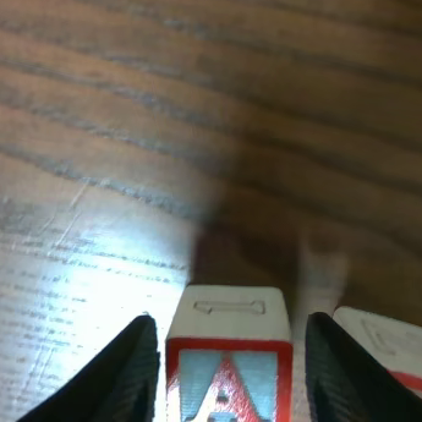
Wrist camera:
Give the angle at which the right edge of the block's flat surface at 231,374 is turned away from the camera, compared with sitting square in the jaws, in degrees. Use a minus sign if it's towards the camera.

2

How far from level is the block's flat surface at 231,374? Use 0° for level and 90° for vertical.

9 degrees

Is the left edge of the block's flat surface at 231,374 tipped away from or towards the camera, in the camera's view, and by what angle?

3 degrees towards

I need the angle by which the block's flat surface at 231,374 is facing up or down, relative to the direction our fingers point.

23 degrees up

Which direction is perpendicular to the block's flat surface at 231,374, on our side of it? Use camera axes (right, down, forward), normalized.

[-0.01, 0.06, -1.00]

